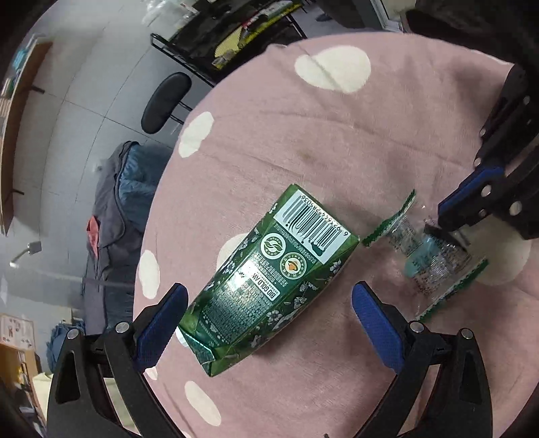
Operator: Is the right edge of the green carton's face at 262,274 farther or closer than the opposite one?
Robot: Closer
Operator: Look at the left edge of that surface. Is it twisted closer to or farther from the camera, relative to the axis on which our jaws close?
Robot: Farther
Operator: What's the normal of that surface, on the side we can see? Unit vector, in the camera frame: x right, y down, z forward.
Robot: (-0.37, -0.18, -0.91)
